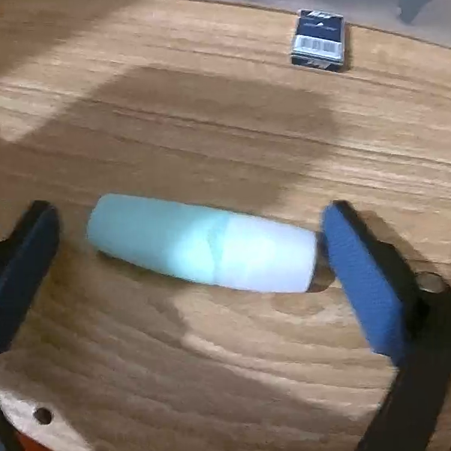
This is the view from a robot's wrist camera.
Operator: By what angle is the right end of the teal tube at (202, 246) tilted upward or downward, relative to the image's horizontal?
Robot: down by 12°
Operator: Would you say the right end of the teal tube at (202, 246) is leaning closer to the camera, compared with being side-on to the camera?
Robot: yes
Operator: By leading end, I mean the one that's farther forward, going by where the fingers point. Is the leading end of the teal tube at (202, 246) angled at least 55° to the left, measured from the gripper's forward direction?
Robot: yes
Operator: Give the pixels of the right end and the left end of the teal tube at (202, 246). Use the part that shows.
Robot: (317, 266) and (88, 218)
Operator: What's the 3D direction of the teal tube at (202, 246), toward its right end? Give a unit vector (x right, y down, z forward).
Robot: (0.97, 0.19, -0.11)
